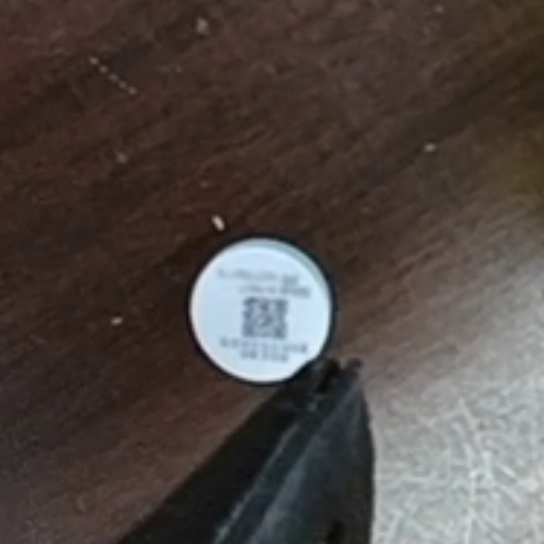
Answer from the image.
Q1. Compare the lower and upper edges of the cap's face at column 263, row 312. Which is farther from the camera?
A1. The lower edge.

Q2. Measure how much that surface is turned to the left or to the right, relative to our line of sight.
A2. To the left by 2°.

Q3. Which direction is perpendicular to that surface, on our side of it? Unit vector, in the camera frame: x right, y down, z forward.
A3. (-0.02, 0.10, -0.99)

